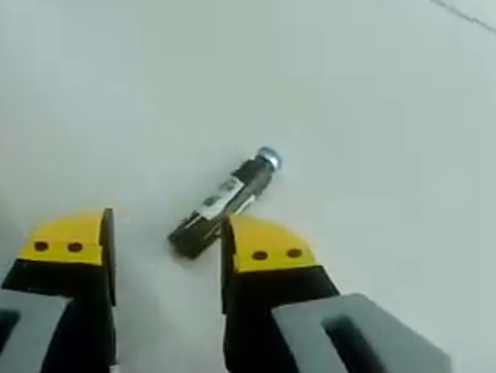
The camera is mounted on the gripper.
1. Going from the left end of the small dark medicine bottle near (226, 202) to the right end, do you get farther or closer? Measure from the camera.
Farther
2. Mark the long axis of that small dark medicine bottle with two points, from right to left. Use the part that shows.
(275, 152) and (175, 250)
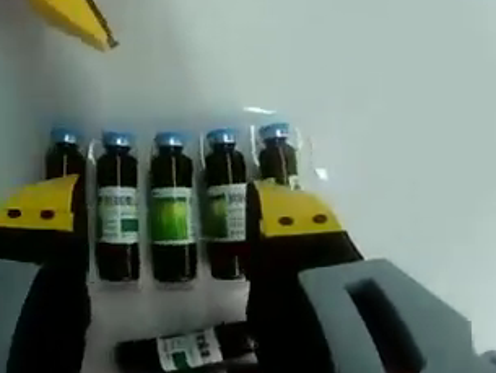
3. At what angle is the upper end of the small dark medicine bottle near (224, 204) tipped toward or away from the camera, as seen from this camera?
3° away
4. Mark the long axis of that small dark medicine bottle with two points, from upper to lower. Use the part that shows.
(222, 129) and (226, 278)
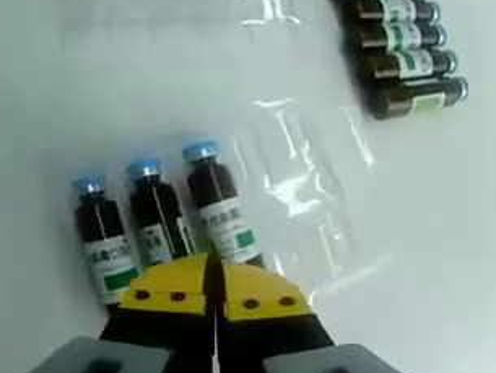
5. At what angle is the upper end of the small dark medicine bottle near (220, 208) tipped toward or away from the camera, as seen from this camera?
2° away
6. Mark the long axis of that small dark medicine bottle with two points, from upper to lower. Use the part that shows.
(195, 143) and (247, 273)
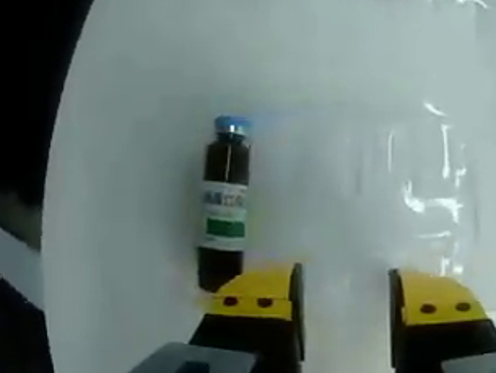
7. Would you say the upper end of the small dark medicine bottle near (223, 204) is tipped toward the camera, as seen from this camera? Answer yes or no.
Yes
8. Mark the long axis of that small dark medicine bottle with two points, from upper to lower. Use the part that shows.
(236, 116) and (217, 292)
